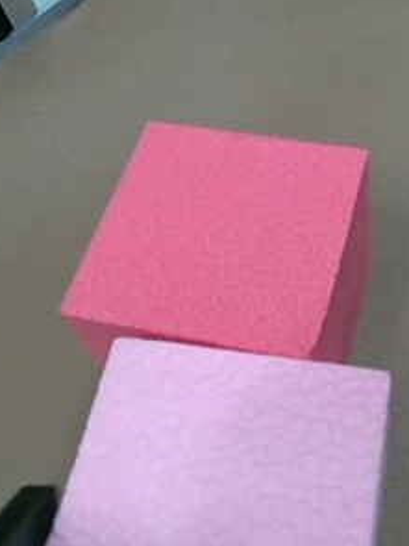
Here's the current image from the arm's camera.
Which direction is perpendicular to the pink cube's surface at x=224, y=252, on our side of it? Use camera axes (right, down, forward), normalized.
x=-0.22, y=-0.50, z=-0.84
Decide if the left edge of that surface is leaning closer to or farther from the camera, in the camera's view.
Farther
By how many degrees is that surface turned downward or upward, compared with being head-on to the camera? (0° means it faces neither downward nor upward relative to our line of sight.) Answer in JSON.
{"direction": "up", "degrees": 32}
